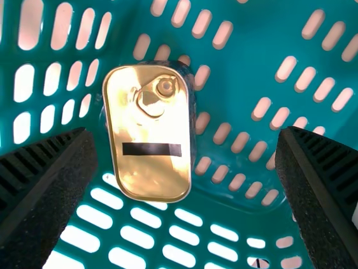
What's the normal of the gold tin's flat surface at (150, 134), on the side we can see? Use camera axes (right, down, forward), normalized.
(-0.23, 0.41, -0.89)
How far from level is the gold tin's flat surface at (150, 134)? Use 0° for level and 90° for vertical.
4 deg
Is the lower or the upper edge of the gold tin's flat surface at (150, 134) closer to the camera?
the upper edge
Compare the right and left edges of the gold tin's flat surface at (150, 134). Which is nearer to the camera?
the right edge
